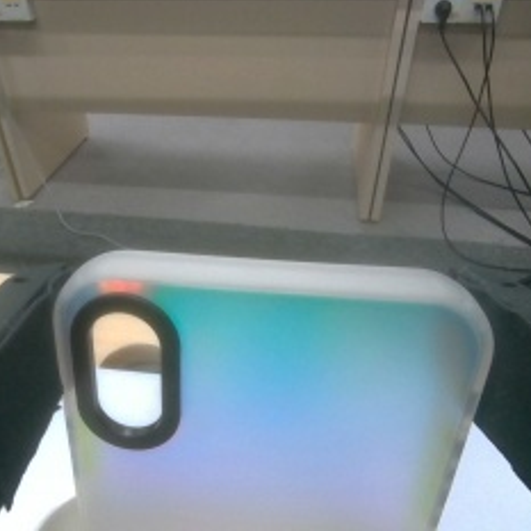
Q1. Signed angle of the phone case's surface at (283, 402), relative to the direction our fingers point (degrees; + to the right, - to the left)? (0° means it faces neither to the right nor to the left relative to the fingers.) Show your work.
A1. Normal (right, down, forward): (0.07, 0.40, -0.91)
Fingers: (-0.11, -0.31, 0.95)
Result: -2

